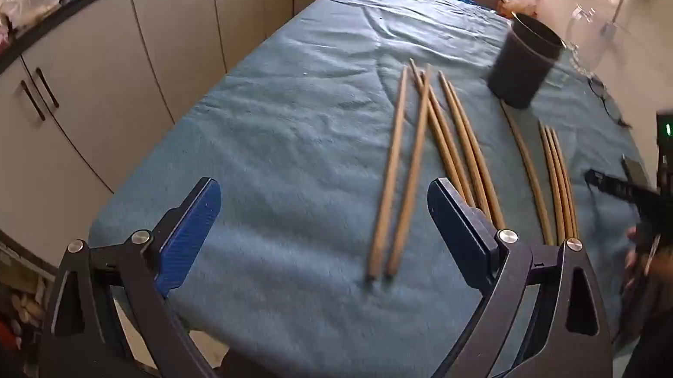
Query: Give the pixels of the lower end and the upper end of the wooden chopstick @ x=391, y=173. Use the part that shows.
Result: x=369, y=278 and x=404, y=66
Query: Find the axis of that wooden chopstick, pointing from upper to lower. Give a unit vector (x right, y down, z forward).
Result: x=-0.25, y=0.86, z=-0.44
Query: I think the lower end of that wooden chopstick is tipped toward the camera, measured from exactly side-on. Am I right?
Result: Yes
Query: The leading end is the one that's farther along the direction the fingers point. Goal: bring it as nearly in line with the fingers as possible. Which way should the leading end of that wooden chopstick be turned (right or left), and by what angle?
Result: Turn it 19° left
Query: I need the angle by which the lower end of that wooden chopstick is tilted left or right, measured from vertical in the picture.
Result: 9° left
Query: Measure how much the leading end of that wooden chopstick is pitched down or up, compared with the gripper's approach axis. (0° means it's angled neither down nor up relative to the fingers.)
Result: 30° up
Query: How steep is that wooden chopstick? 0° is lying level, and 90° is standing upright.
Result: 0°
